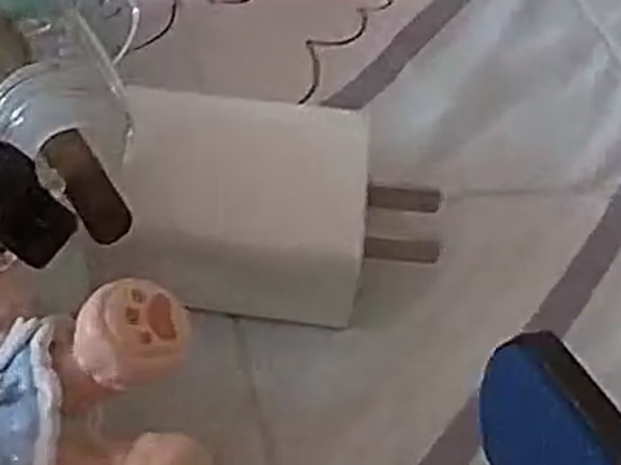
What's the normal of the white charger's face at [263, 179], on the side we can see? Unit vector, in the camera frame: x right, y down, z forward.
x=0.10, y=-0.60, z=-0.79

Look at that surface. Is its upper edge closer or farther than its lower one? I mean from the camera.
Farther

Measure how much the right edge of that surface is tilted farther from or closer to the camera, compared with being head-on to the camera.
5° farther from the camera

